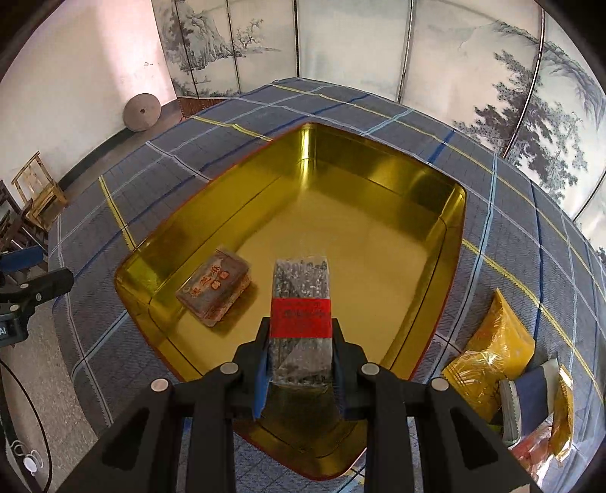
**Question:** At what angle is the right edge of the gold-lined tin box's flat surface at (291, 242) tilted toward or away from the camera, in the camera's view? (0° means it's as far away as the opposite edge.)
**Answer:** Toward the camera by 3 deg.

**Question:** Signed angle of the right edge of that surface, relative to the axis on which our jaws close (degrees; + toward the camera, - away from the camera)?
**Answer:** 1

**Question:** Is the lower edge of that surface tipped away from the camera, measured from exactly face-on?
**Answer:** No.

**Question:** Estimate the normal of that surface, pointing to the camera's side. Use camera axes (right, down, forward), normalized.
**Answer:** x=0.00, y=-0.58, z=-0.81

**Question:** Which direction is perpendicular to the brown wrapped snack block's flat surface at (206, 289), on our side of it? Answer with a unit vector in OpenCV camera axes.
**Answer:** x=0.03, y=-0.59, z=-0.81

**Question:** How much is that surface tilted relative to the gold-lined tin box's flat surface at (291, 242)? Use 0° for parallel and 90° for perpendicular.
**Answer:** 2 deg.

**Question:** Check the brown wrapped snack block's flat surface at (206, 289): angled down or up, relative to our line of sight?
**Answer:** Up.

